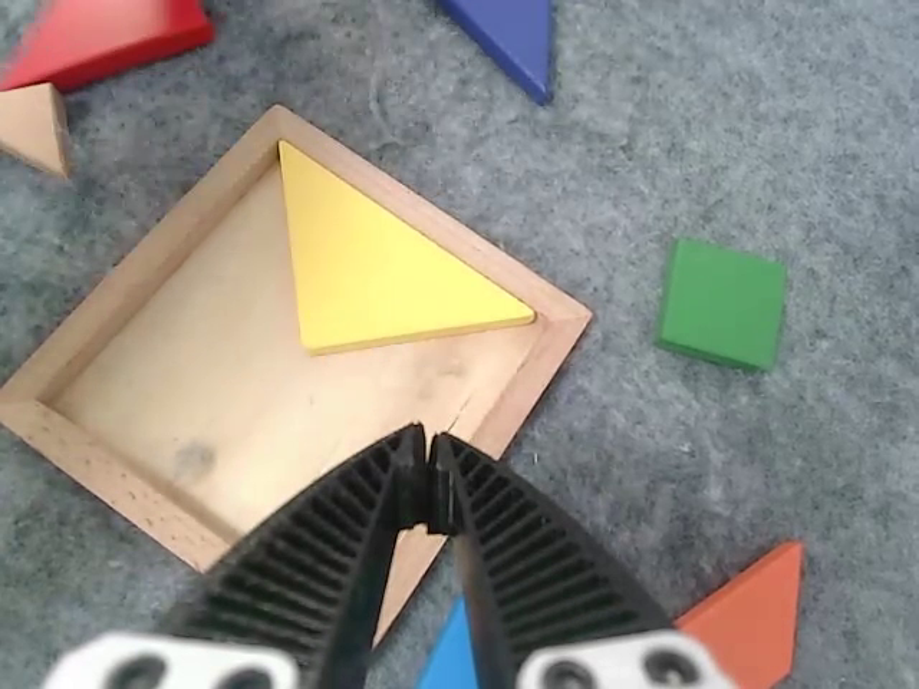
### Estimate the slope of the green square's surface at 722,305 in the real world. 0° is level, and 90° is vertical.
2°

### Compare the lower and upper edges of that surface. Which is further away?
the upper edge

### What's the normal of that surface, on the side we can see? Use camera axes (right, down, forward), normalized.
(0.05, -0.27, -0.96)

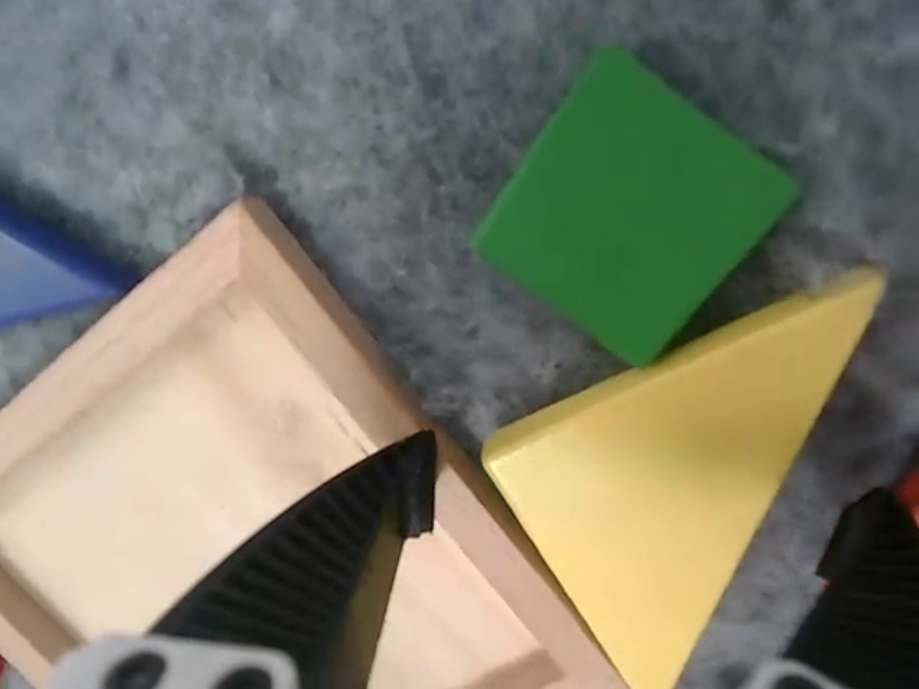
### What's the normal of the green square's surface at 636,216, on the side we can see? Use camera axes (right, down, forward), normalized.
(-0.14, 0.35, -0.93)

